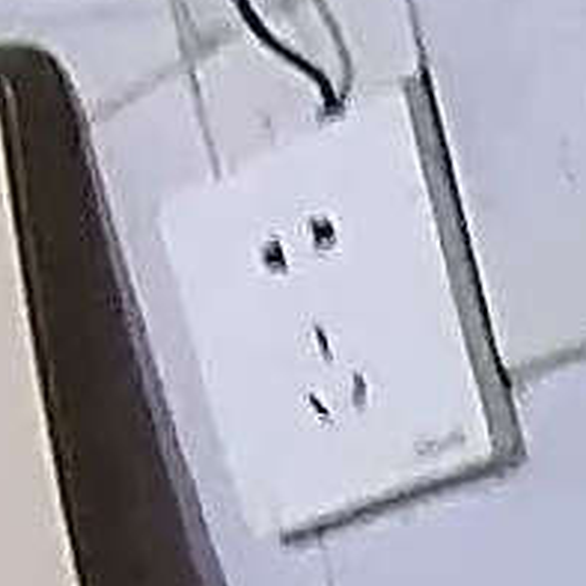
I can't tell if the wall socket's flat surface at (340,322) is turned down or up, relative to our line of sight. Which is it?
Down
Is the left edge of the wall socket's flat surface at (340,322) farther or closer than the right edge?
Farther
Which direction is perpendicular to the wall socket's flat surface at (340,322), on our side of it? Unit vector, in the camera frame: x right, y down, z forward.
x=-0.71, y=0.17, z=-0.68
